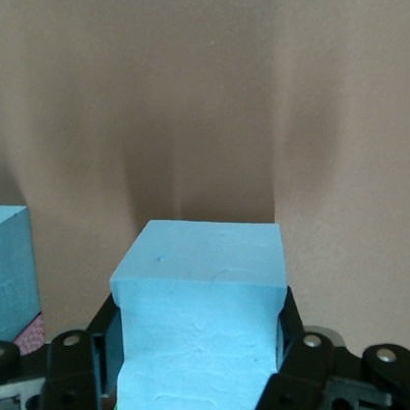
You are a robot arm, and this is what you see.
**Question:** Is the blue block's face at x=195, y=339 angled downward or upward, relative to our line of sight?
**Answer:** downward

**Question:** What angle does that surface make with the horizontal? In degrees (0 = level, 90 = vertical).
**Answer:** 0 deg

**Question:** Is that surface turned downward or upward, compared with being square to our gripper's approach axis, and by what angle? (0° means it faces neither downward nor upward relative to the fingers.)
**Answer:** 7 deg downward

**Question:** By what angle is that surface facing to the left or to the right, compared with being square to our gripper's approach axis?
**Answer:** 3 deg to the left

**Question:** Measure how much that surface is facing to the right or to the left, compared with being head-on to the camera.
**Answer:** 8 deg to the left

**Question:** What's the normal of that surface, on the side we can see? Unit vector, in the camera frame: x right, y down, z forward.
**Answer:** x=-0.10, y=0.30, z=-0.95

